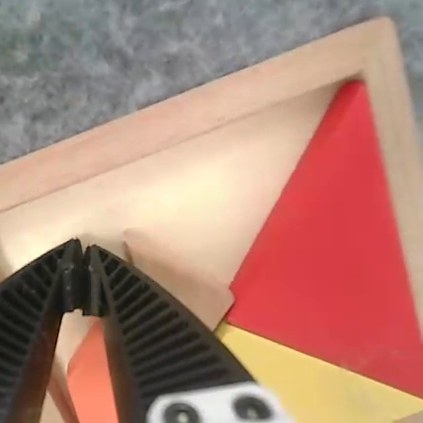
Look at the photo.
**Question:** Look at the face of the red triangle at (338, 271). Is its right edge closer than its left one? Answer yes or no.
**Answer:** No

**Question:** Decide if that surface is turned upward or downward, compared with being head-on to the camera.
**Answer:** Down

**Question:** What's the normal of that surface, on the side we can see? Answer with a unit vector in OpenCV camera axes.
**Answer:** x=0.27, y=0.27, z=-0.92

